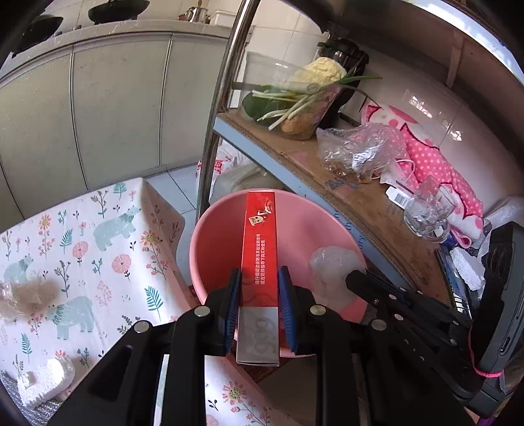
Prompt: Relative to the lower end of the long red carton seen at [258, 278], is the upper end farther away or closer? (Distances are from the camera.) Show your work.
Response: Ends: upper [260, 190]; lower [257, 365]
Axis, lower to upper (right, down, forward): x=0.01, y=-0.68, z=0.73
Result: farther away

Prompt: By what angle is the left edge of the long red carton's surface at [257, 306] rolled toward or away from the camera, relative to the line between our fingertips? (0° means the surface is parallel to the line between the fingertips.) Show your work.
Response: Normal (right, down, forward): x=-0.02, y=-0.74, z=-0.67
Line between the fingertips: x=1.00, y=0.01, z=0.02
Result: 2 deg away

